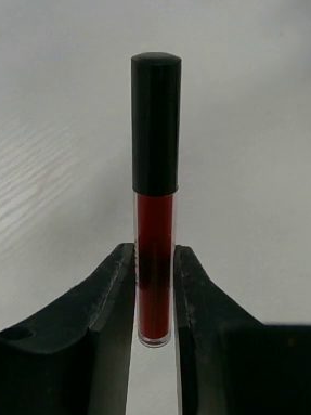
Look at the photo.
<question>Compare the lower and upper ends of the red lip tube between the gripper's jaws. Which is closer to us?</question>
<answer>Upper.</answer>
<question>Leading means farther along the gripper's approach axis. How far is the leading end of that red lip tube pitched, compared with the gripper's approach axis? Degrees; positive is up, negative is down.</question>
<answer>72</answer>
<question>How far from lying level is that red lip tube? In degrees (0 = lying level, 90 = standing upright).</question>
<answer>32 degrees.</answer>
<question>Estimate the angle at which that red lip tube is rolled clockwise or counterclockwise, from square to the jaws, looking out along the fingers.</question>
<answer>Clockwise by 1 degree.</answer>
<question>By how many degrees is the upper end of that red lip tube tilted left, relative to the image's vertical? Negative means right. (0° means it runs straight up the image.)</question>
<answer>0</answer>
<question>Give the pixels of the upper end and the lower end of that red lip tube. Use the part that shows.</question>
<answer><155, 53> and <154, 346></answer>
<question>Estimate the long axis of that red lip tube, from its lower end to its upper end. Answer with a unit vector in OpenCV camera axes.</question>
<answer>x=0.01, y=-0.84, z=-0.55</answer>
